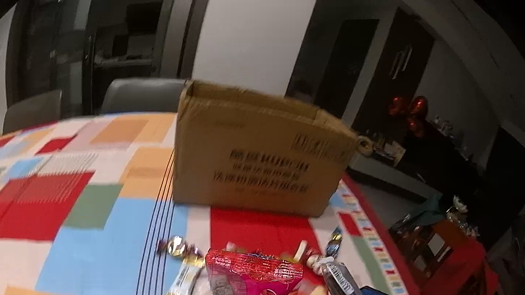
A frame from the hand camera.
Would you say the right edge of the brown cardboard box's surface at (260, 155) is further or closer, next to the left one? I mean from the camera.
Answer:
Further.
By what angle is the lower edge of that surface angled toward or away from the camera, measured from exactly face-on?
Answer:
Away by 28 degrees.
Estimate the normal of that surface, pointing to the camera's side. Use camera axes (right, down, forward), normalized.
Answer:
x=0.16, y=0.43, z=-0.89
